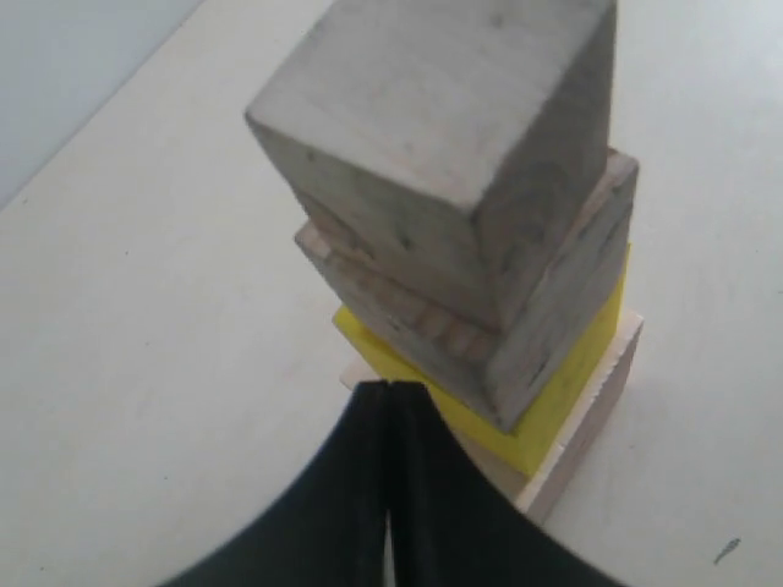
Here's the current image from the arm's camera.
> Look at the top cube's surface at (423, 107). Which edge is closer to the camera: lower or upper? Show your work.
Normal (right, down, forward): [-0.22, -0.42, -0.88]
Result: lower
